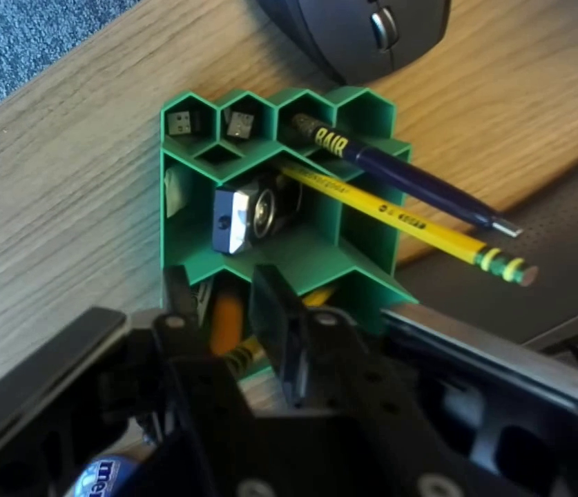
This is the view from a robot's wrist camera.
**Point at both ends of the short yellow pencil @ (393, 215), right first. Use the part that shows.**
(534, 279) and (278, 162)

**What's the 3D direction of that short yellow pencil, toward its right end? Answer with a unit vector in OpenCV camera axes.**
x=0.59, y=0.42, z=-0.69

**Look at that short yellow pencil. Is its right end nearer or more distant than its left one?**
Nearer

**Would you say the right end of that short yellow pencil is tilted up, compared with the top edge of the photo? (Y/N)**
N

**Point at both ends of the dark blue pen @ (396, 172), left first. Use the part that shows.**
(291, 119) and (519, 234)

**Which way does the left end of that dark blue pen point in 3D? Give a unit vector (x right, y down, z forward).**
x=-0.57, y=-0.51, z=0.65

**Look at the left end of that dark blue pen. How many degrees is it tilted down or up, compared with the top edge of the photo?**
Up by 27 degrees

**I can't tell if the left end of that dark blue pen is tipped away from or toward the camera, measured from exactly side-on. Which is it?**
Away from the camera

